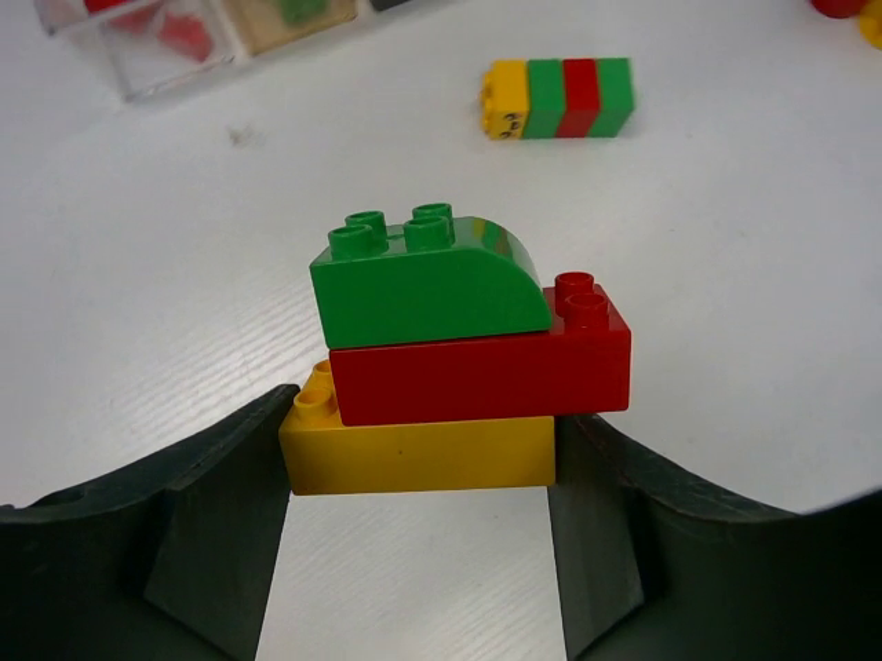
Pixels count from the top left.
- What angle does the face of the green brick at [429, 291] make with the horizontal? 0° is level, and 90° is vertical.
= 33°
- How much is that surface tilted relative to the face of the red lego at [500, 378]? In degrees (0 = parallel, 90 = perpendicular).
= 1°
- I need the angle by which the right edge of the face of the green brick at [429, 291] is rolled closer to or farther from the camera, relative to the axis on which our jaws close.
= 3° closer
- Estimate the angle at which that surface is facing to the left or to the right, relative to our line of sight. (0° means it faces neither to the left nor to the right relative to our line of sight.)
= 4° left
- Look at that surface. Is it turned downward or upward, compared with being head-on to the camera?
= Down
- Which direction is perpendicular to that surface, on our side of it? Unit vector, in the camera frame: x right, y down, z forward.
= x=-0.05, y=0.38, z=-0.92
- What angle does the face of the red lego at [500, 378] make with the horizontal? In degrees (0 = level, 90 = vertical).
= 33°
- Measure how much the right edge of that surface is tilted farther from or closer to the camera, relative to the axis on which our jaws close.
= 2° closer
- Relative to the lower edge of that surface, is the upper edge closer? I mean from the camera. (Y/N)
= Y
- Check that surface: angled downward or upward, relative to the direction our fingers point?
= Up
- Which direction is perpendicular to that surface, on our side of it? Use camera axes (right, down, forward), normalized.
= x=-0.03, y=0.39, z=-0.92
